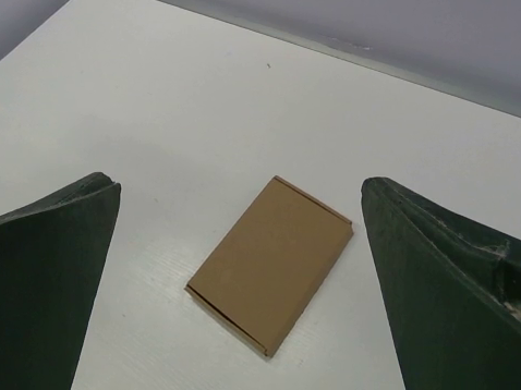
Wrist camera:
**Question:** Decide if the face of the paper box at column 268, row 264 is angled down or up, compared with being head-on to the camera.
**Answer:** up

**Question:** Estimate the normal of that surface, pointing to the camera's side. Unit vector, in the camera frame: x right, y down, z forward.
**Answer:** [-0.06, -0.44, -0.90]

